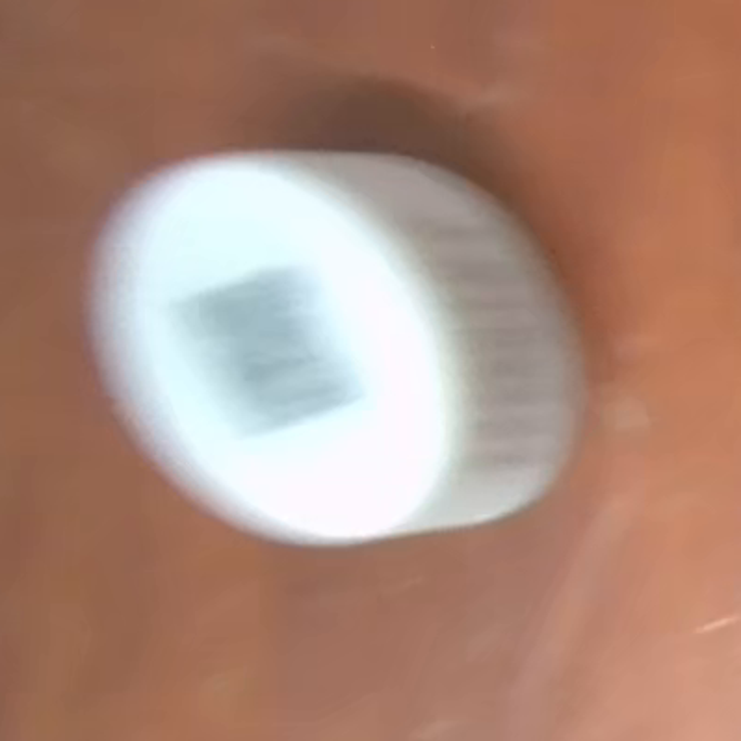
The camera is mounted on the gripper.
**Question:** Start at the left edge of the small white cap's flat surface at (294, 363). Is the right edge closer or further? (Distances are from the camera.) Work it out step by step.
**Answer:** Normal (right, down, forward): (-0.62, 0.14, -0.77)
Result: Closer.

